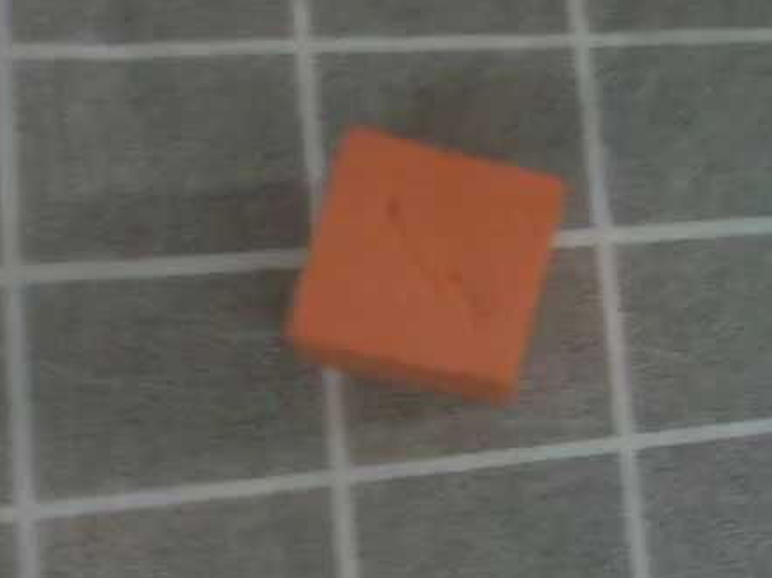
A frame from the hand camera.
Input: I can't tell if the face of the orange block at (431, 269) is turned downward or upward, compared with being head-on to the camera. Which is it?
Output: Upward.
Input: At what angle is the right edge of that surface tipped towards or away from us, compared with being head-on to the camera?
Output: 0 degrees.
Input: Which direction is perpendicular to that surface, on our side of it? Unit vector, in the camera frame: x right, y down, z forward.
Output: [-0.03, -0.20, -0.98]
